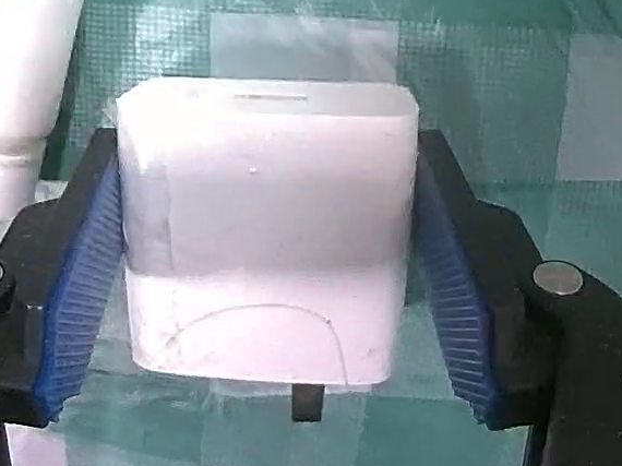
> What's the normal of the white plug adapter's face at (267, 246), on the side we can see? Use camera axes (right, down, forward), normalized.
x=0.02, y=0.46, z=-0.89
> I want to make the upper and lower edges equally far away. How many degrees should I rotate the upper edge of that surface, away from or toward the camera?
turn it 28 degrees away from the camera
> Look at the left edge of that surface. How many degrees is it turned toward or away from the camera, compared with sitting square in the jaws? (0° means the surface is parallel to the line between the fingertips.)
2 degrees away from the camera
